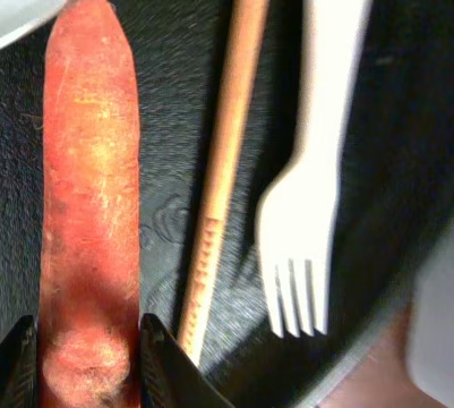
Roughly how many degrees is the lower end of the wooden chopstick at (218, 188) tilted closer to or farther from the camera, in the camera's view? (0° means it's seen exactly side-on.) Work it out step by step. Ends: lower (186, 361); upper (252, 0)
Axis, upper to lower (right, down, forward): [-0.18, 0.97, 0.17]
Result: farther by 10 degrees
